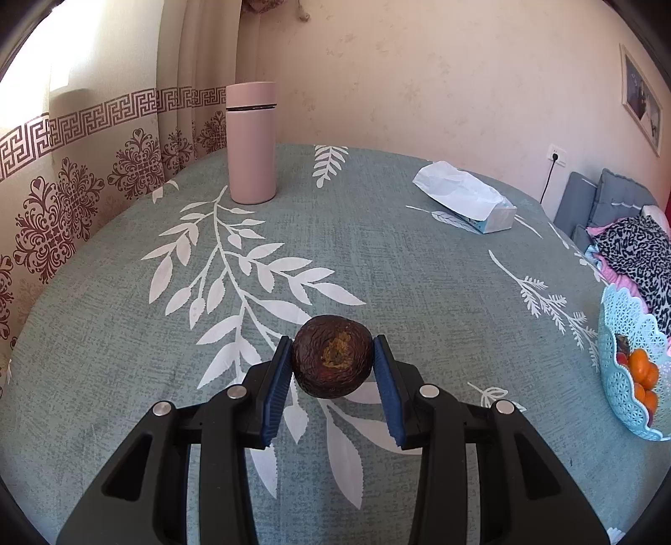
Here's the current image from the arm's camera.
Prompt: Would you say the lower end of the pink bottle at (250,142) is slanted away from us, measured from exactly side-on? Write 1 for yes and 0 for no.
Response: 1

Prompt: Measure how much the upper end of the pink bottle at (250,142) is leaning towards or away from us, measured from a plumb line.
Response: 0 deg.

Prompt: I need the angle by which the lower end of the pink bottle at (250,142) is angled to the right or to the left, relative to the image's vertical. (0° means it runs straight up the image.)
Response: To the left by 1 deg.

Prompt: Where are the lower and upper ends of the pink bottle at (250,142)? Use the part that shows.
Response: (251,204) and (253,82)

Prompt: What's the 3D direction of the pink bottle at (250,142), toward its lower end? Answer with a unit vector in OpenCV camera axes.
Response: x=-0.13, y=0.75, z=0.65

